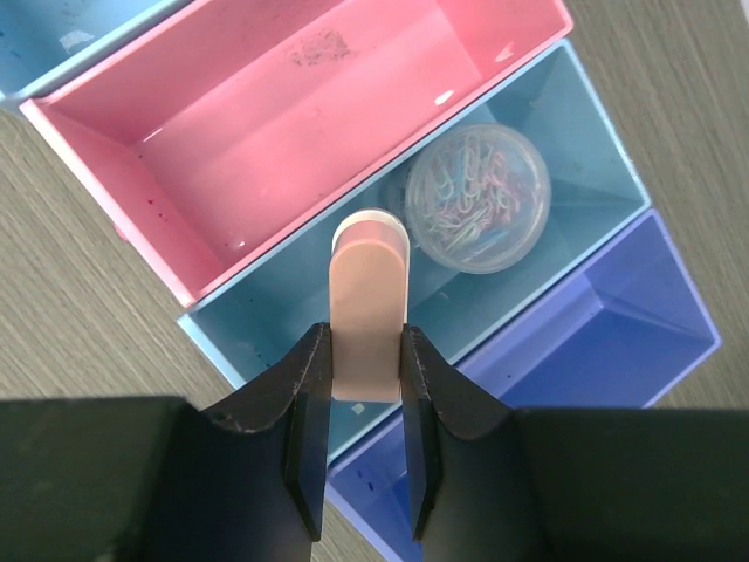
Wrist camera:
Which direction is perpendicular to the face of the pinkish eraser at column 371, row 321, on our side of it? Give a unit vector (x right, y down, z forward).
x=0.01, y=0.43, z=-0.90
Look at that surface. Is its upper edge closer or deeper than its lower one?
Closer.
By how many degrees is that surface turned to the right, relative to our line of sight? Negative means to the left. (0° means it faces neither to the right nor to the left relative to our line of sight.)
0
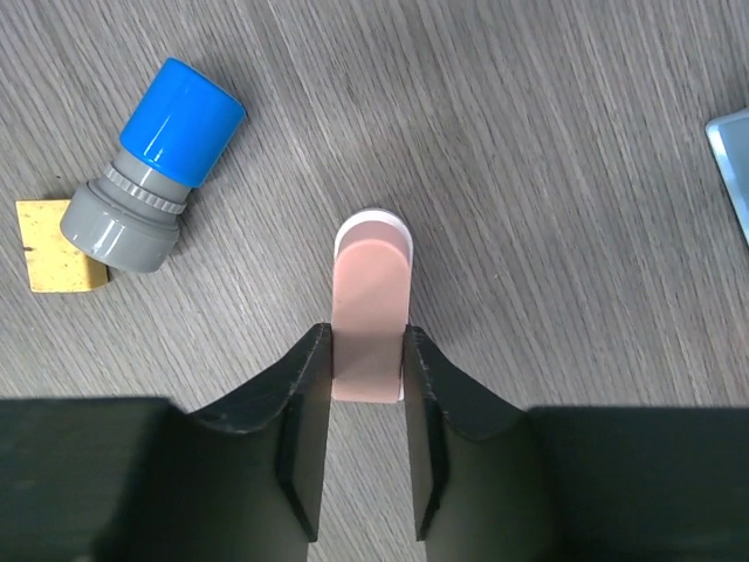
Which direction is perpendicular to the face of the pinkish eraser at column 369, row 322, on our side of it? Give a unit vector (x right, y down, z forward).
x=0.02, y=0.32, z=-0.95
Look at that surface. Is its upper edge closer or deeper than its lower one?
Closer.
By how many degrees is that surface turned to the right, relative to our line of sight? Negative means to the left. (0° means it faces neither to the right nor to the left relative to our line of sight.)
0
